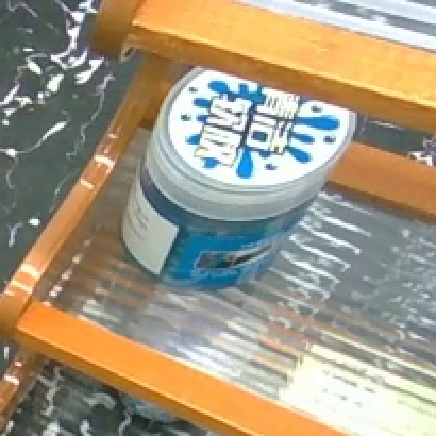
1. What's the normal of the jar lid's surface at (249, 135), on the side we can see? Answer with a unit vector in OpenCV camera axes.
[0.18, -0.51, -0.84]
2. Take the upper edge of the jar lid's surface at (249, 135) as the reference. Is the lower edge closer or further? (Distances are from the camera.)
closer
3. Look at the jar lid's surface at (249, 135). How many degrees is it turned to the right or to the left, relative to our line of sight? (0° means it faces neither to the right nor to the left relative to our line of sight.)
to the right by 13°
